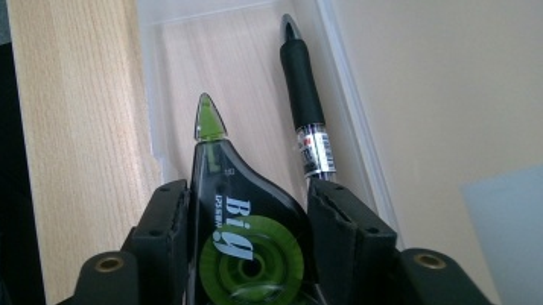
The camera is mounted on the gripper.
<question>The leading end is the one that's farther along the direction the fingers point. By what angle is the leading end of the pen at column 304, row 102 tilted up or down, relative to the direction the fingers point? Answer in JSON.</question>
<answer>{"direction": "up", "degrees": 58}</answer>
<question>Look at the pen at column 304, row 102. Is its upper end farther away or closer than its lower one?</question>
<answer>farther away</answer>
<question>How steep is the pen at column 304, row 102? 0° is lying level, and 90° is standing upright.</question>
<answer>1°</answer>
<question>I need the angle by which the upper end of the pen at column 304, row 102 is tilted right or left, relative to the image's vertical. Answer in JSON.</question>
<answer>{"direction": "left", "degrees": 12}</answer>
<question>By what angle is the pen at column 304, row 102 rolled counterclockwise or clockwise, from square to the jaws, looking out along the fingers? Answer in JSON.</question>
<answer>{"direction": "counterclockwise", "degrees": 9}</answer>
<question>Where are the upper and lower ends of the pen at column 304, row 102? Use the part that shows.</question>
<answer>column 285, row 14 and column 322, row 183</answer>
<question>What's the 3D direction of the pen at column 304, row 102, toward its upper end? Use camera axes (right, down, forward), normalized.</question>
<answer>(-0.18, -0.94, 0.30)</answer>
